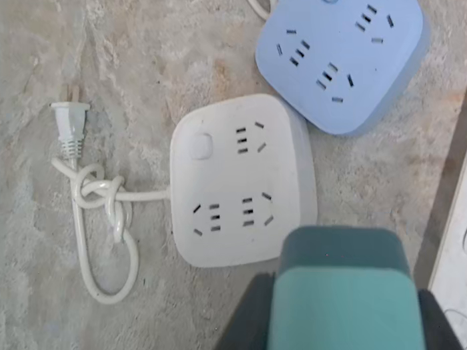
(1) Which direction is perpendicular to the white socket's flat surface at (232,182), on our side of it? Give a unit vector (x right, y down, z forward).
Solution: (-0.56, 0.01, -0.83)
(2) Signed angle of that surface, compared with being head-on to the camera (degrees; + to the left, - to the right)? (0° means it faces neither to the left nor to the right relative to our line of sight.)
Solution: 34
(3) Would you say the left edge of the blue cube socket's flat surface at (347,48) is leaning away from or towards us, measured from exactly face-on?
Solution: Away.
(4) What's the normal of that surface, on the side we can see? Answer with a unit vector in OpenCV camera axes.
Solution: (-0.56, 0.01, -0.83)
